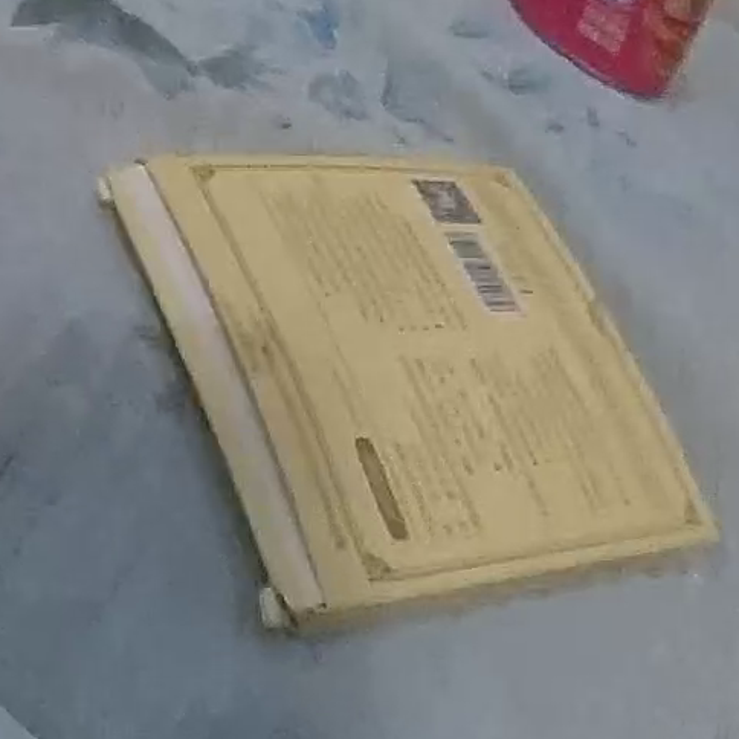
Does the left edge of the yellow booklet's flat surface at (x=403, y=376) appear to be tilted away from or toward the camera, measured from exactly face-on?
toward
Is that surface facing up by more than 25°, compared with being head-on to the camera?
yes
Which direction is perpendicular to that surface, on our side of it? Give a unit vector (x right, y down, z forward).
x=0.36, y=-0.59, z=-0.72
